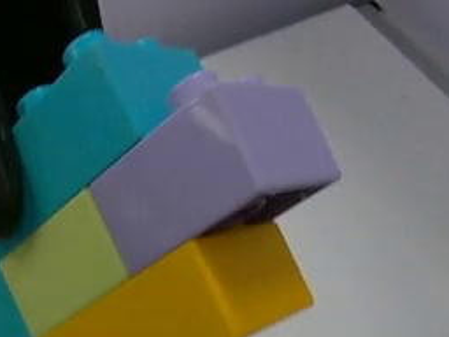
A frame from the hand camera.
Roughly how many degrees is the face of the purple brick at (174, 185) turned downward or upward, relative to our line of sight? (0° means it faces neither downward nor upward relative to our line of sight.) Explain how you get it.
Normal (right, down, forward): [-0.44, 0.02, -0.90]
Result: downward by 3 degrees
